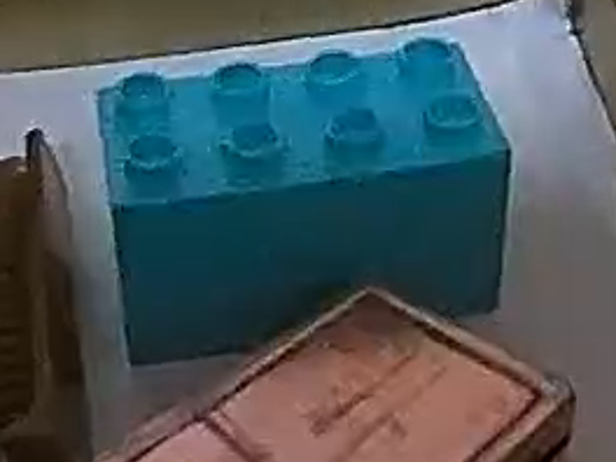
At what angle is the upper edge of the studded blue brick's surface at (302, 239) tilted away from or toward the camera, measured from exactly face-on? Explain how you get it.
Normal (right, down, forward): [0.17, 0.63, -0.75]
Result: toward by 40 degrees
